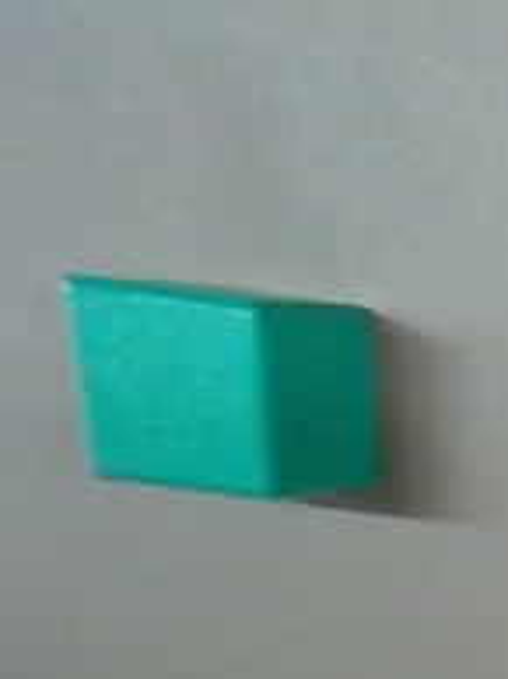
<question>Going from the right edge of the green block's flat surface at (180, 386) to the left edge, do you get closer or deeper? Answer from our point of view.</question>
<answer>Deeper.</answer>
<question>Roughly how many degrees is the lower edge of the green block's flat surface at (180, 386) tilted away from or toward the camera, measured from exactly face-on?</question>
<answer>6° away from the camera.</answer>
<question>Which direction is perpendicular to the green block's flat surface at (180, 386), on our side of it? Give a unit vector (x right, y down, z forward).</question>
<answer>[-0.54, 0.05, -0.84]</answer>
